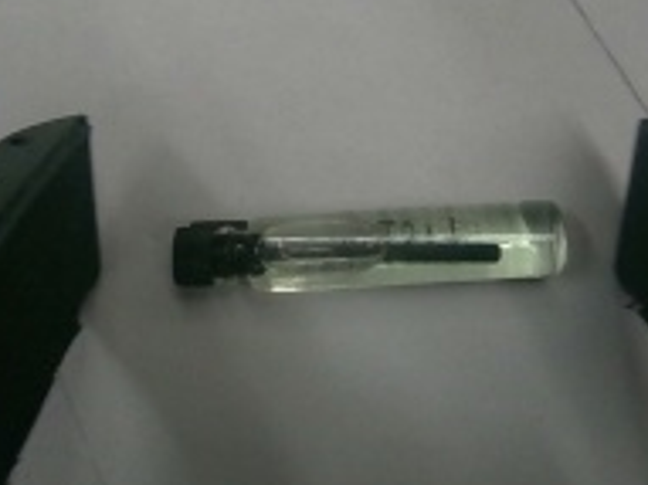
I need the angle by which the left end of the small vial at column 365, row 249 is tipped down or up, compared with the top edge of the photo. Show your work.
Ends: left column 174, row 257; right column 565, row 241
Result: 2 deg down.

